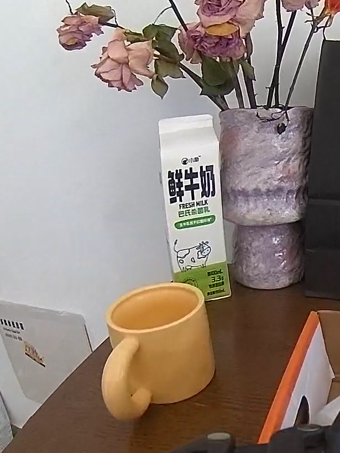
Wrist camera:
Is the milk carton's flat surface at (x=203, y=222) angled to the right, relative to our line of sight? Yes.
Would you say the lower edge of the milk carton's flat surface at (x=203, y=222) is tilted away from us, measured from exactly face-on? Yes.
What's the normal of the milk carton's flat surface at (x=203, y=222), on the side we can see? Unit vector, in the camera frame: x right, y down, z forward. x=0.08, y=0.22, z=-0.97
